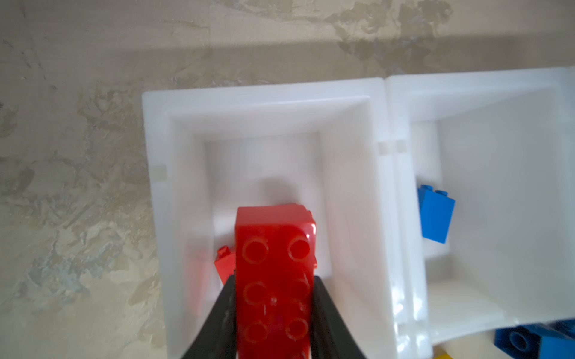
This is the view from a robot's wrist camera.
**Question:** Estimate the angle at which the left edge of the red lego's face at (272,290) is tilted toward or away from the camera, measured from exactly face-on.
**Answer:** Toward the camera by 2 deg.

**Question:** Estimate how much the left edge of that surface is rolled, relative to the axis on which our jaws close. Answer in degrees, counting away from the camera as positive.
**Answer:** -2

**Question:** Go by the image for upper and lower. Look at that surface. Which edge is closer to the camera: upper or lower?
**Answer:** The upper edge.

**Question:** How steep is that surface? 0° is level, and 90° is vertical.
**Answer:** 7 deg.

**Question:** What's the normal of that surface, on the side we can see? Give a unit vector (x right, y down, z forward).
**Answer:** x=0.10, y=0.11, z=-0.99

